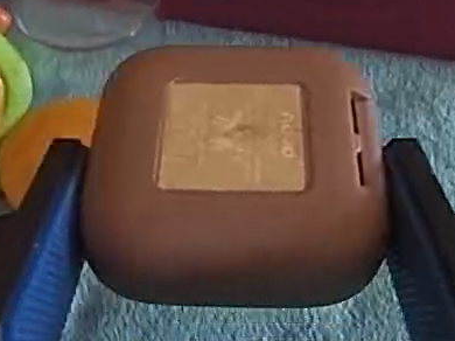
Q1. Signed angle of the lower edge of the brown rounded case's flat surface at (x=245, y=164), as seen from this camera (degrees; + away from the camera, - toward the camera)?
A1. -31

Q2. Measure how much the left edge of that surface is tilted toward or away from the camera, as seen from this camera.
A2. 1 deg away

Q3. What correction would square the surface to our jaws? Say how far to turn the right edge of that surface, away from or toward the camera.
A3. Turn it 2 deg away from the camera

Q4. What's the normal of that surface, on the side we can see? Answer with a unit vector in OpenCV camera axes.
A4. (-0.03, -0.50, -0.86)

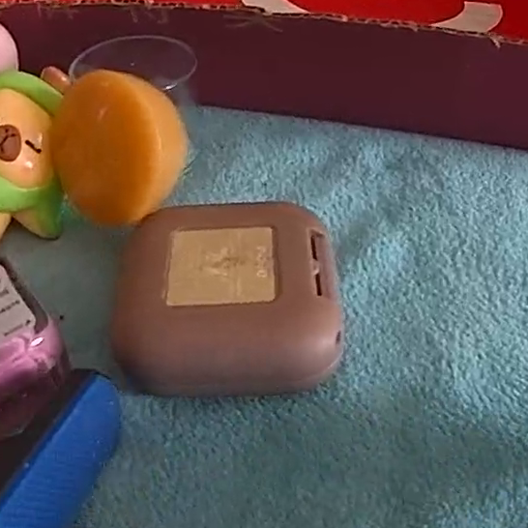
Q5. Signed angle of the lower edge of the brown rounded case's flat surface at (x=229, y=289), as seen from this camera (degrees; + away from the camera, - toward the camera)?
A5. -40

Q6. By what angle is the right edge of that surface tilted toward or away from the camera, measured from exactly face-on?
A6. 5 deg toward

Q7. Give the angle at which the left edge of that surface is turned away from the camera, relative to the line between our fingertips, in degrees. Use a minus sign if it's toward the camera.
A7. -5

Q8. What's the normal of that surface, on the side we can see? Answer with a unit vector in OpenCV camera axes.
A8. (-0.02, -0.68, -0.74)

